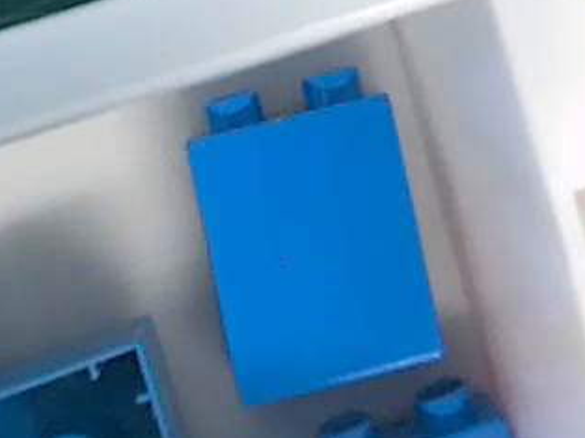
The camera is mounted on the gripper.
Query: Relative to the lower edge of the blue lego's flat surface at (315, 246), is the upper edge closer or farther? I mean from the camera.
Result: Closer
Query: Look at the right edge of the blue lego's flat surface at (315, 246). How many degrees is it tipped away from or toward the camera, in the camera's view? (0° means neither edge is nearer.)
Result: Away from the camera by 2 degrees
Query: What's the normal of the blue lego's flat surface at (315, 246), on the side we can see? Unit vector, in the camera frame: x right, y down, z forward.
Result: (0.02, 0.16, -0.99)
